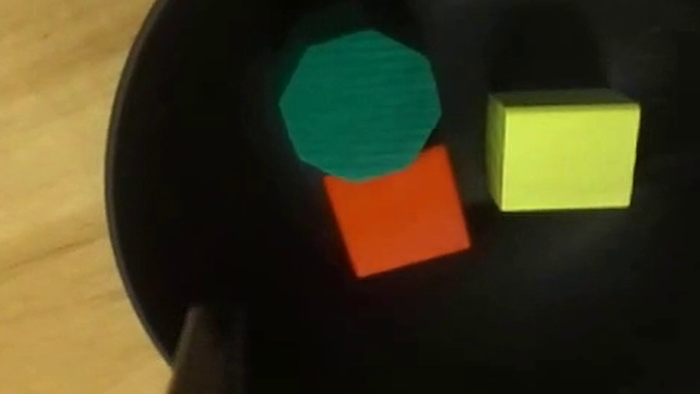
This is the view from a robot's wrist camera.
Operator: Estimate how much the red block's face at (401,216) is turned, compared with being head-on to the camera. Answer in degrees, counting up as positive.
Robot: -29
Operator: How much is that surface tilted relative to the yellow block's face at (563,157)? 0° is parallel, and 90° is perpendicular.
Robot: 2°.
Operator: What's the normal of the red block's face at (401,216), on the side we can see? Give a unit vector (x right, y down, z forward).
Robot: x=0.03, y=0.47, z=-0.88
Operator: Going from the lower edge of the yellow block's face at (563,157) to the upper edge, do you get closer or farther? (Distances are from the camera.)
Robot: Closer.
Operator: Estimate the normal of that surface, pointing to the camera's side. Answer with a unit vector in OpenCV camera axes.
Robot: x=0.05, y=0.48, z=-0.88
